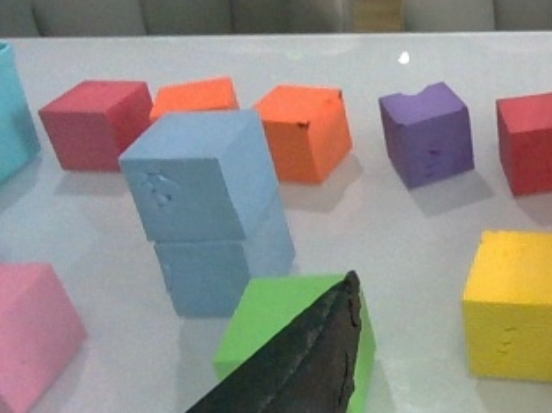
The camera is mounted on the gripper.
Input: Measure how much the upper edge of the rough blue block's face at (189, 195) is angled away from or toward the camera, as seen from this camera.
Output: 40° toward
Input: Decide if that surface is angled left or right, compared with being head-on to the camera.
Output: Left
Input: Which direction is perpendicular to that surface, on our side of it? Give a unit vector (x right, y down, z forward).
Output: [-0.28, 0.62, -0.74]
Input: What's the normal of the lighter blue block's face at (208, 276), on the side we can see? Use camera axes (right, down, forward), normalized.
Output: [-0.31, 0.59, -0.75]
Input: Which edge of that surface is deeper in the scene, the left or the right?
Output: Left
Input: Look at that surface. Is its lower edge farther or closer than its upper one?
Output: Farther
